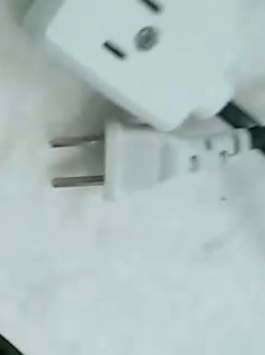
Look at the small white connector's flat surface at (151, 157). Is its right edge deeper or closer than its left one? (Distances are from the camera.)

Deeper

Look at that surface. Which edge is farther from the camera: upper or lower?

Lower

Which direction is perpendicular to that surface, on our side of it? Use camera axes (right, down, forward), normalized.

(0.22, 0.31, -0.93)

